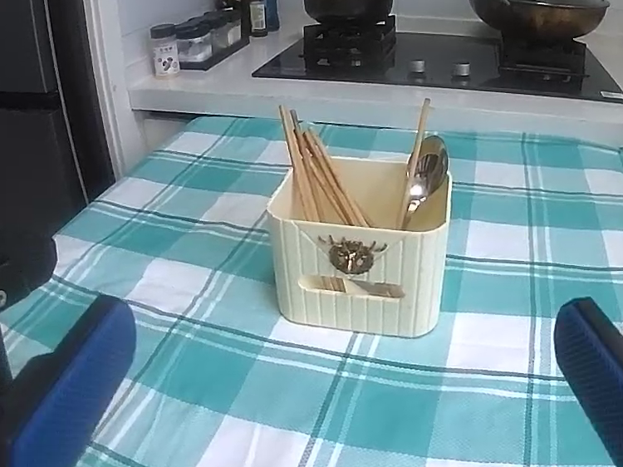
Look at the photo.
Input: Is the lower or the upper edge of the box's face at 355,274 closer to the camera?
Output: The upper edge.
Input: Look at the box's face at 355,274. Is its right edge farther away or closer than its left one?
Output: Closer.
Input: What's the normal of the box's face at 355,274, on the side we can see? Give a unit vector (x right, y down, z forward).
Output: x=-0.26, y=0.57, z=-0.78
